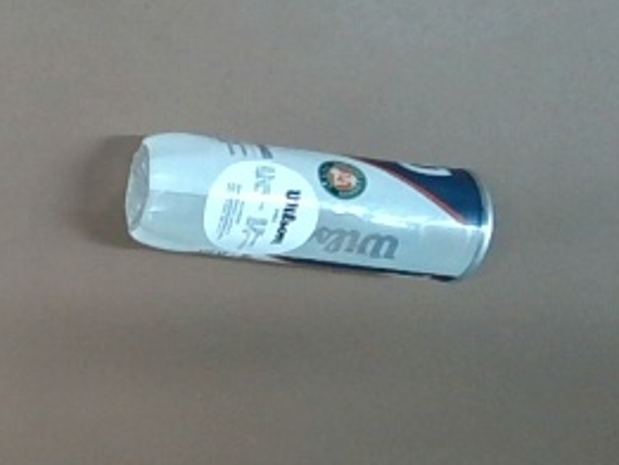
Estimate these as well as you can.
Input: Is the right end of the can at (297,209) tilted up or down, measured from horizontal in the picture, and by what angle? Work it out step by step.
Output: Ends: right (491,234); left (127,187)
Result: Down by 7°
